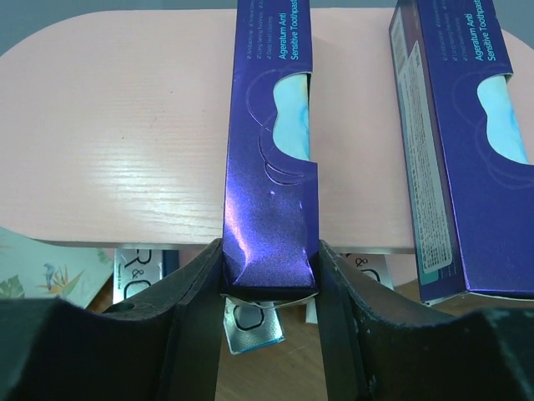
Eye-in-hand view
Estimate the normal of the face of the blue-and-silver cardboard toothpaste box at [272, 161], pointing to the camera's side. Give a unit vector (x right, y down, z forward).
(-0.02, -0.36, -0.93)
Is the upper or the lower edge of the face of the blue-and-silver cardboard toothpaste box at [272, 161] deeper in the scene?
Upper.
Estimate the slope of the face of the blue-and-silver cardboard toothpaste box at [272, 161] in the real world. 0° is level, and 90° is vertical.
2°.
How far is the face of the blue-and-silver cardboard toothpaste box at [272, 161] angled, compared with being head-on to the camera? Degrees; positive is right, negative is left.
0
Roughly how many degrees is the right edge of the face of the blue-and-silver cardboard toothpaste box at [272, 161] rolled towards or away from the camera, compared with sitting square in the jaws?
0°.
